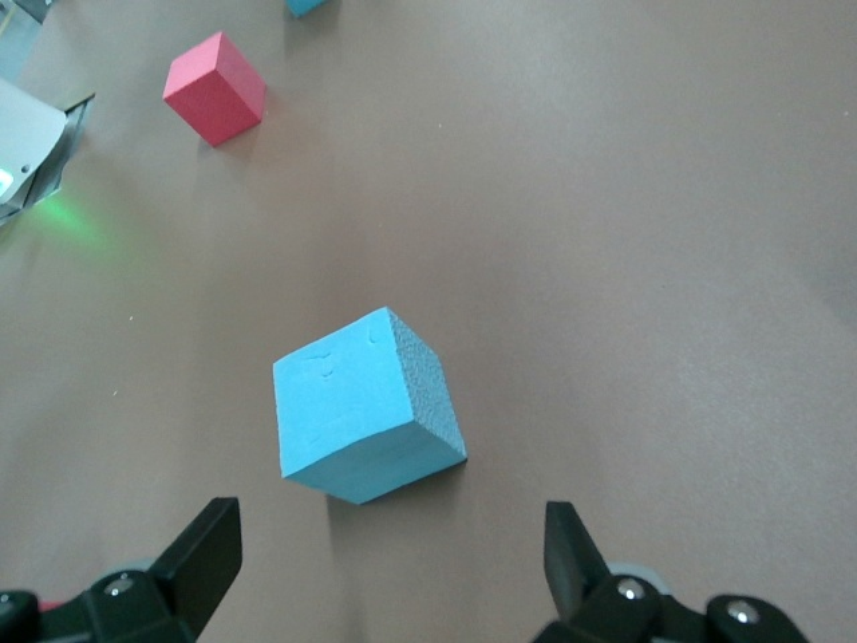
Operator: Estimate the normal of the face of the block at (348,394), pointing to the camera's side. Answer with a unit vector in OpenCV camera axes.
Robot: (-0.40, -0.47, -0.79)
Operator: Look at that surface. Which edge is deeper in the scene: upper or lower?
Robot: upper
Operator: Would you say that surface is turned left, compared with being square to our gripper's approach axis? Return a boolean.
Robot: true
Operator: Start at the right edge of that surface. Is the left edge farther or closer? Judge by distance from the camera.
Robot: farther
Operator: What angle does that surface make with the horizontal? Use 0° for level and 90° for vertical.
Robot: 1°
